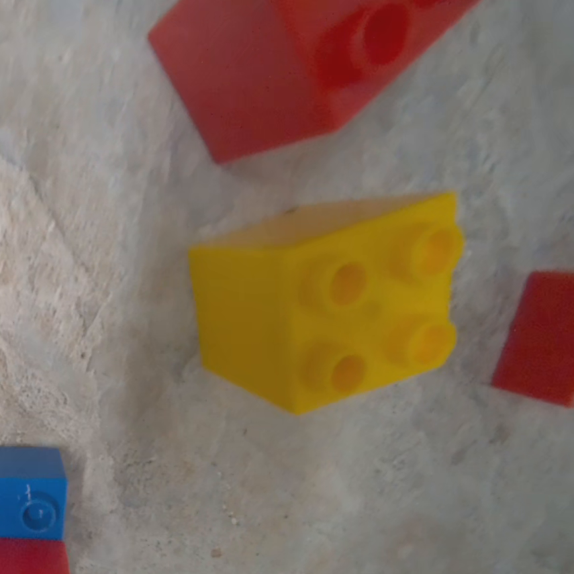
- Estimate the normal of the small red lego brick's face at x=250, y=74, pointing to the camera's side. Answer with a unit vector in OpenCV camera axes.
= [-0.63, 0.61, -0.49]
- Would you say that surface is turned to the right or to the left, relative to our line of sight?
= Left
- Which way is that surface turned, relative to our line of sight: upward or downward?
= Down
